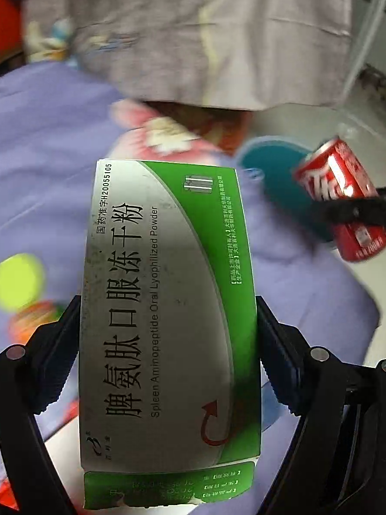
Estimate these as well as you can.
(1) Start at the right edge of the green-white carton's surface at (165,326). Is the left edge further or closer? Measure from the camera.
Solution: closer
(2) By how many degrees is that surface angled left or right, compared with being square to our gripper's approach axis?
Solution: 11° right
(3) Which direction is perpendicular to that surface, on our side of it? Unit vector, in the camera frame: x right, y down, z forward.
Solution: x=0.24, y=-0.38, z=-0.89
